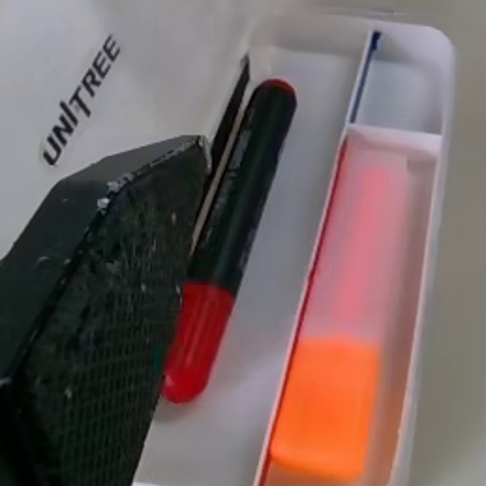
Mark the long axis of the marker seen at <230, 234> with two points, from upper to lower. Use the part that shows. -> <279, 80> and <176, 402>
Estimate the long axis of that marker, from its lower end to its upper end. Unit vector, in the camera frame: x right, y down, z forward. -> [0.24, -0.84, 0.49]
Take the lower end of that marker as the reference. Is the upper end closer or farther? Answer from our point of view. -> farther
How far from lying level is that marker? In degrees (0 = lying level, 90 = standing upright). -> 2 degrees
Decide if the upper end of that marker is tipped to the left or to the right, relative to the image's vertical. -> right
